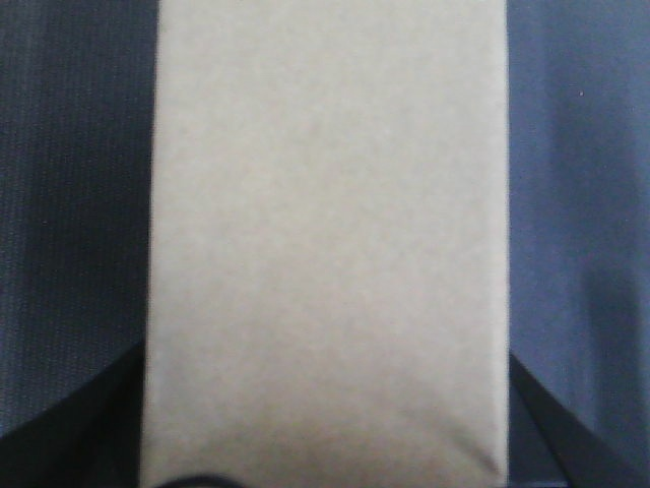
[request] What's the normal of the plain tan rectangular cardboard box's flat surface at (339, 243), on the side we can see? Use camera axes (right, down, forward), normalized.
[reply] (0.01, -0.06, -1.00)
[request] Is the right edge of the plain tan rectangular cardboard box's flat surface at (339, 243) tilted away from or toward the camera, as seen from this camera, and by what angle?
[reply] 2° away from the camera.
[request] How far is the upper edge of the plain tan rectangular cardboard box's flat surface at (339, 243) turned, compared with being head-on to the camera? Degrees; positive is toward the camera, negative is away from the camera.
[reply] -4
